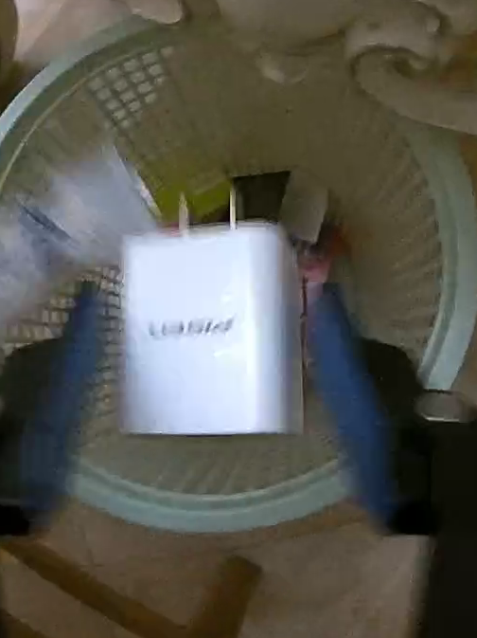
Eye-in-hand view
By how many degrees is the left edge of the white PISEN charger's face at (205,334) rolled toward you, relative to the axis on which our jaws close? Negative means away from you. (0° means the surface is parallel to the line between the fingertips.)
7

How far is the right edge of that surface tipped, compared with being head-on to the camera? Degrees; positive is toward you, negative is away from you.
-7

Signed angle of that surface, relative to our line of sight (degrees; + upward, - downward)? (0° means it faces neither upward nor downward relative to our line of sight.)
6

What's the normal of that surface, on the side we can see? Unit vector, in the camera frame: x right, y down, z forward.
[0.17, -0.14, -0.98]

